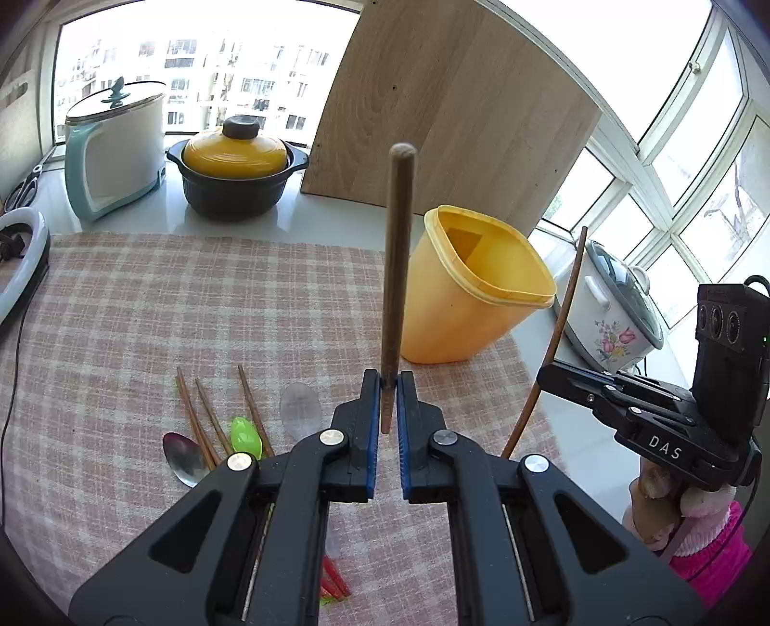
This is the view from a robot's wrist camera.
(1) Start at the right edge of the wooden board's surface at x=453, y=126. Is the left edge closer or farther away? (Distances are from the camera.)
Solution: Closer
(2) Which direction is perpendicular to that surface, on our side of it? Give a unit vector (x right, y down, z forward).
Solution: x=0.28, y=0.74, z=-0.61
